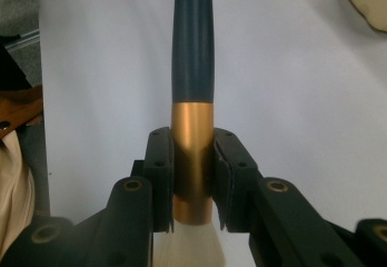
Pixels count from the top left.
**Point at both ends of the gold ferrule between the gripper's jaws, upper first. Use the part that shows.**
[192, 102] and [192, 223]

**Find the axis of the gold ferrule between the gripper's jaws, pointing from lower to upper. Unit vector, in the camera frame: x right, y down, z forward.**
x=0.00, y=-0.98, z=-0.21

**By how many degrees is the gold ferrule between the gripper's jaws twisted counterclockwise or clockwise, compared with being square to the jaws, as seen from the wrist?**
CCW by 2 degrees

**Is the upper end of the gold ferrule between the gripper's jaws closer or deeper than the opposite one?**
closer

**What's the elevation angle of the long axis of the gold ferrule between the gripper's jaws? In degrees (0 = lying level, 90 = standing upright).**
34 degrees

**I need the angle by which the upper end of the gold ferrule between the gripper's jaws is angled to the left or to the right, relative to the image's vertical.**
0 degrees

